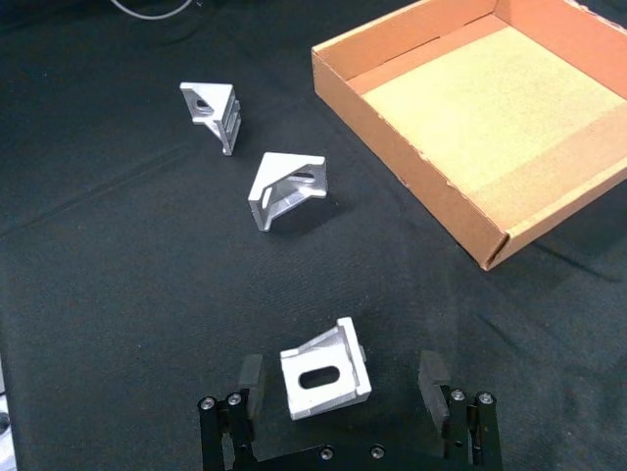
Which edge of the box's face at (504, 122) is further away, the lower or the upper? Upper.
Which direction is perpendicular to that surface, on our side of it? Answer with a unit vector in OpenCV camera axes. [-0.04, -0.50, -0.87]
